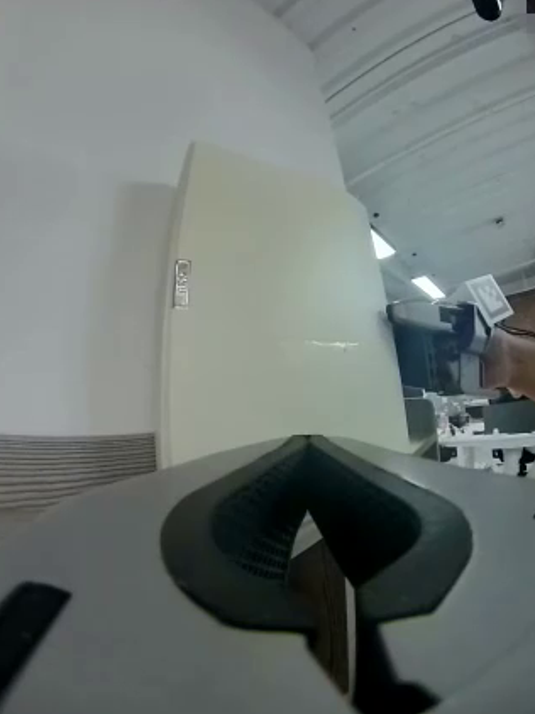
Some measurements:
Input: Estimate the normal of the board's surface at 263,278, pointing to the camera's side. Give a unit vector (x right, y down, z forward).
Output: [0.26, -0.15, -0.95]
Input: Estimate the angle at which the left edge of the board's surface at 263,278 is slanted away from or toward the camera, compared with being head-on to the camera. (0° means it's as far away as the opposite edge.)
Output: toward the camera by 16 degrees
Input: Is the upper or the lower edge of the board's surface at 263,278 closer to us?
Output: the lower edge
